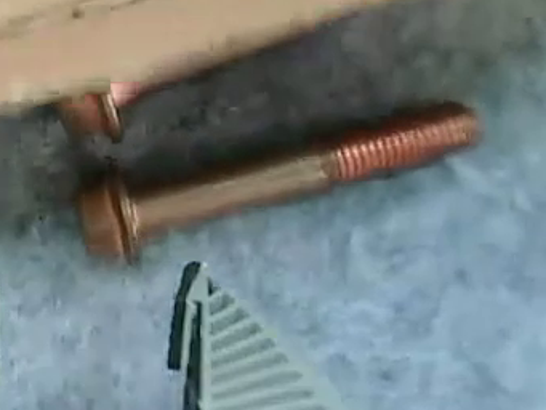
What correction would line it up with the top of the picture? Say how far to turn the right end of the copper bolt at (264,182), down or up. Turn it 15° down
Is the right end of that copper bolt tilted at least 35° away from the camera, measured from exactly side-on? No
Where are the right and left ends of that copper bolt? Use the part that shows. (479,123) and (82,231)
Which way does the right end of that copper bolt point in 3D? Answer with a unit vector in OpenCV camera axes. [0.91, -0.27, 0.30]
